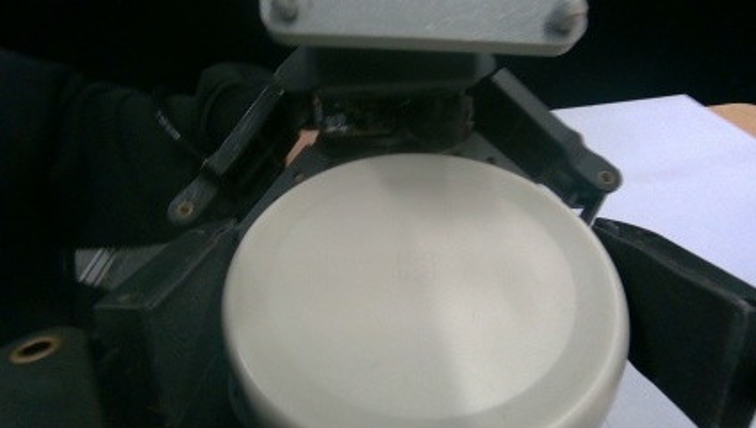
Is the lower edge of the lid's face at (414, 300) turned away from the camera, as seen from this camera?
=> no
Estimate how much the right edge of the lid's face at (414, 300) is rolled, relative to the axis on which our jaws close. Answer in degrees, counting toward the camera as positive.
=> 2
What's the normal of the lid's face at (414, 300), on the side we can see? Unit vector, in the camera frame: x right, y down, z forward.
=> [-0.03, -0.66, -0.75]
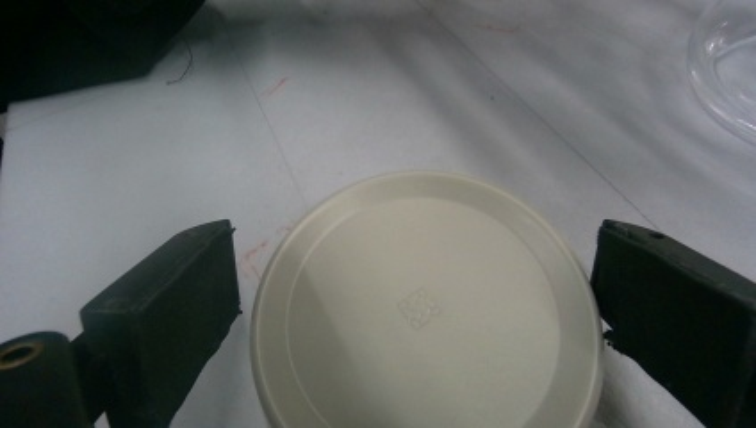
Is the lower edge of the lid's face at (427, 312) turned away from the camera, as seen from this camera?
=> no
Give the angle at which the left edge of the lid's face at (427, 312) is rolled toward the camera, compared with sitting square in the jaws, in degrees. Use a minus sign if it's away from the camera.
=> -6
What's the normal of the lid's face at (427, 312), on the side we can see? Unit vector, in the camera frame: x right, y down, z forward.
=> [-0.10, -0.54, -0.84]
